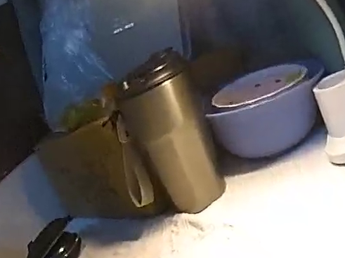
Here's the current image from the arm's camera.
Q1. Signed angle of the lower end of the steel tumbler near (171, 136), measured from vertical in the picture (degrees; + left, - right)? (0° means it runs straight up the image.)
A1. -24

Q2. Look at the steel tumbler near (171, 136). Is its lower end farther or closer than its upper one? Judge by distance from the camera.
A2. farther

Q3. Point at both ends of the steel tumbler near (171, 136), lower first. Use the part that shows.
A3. (206, 208) and (140, 62)

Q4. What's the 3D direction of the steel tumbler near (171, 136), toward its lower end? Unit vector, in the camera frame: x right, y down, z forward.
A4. [0.44, 0.85, 0.28]

